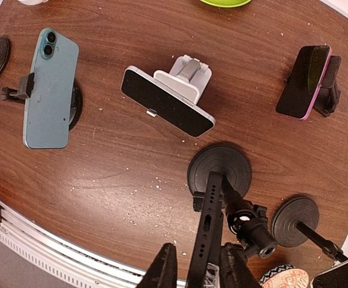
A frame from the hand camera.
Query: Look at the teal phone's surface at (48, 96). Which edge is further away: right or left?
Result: the right edge
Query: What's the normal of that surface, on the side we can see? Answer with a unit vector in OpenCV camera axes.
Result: x=0.96, y=0.05, z=-0.29
